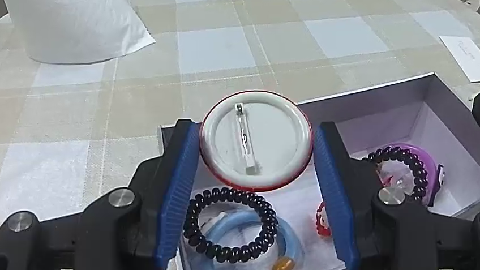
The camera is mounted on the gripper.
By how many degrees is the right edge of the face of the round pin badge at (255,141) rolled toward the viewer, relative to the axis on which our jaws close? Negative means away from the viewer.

0

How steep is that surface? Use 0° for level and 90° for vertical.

19°.

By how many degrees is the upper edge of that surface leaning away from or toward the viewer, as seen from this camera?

Away by 22°.

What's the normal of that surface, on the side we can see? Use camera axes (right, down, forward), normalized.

[-0.02, -0.39, -0.92]

